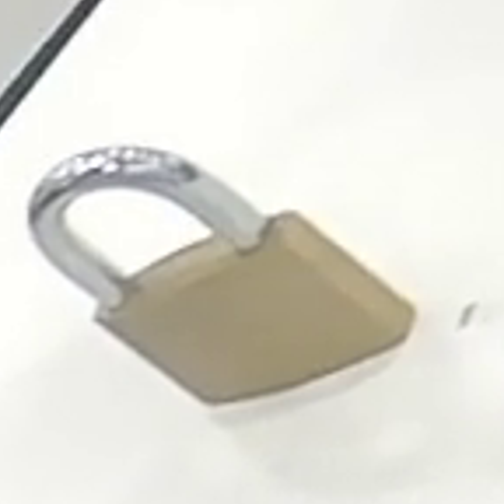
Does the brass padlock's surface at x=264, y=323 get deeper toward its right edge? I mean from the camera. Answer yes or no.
no
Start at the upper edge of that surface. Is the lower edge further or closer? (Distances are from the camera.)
further
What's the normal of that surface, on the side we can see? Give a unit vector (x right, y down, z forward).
x=-0.36, y=0.59, z=-0.72
